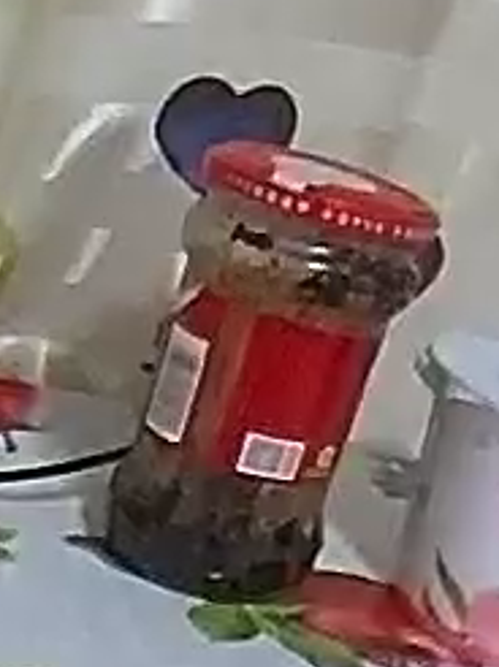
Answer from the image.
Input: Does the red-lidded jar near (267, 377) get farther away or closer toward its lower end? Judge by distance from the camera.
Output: Farther away
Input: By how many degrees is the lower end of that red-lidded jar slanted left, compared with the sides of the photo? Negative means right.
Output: 20
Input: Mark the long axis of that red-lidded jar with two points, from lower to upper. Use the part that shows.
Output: (190, 594) and (347, 164)
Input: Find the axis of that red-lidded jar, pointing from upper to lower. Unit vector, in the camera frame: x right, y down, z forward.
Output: (-0.31, 0.91, 0.27)
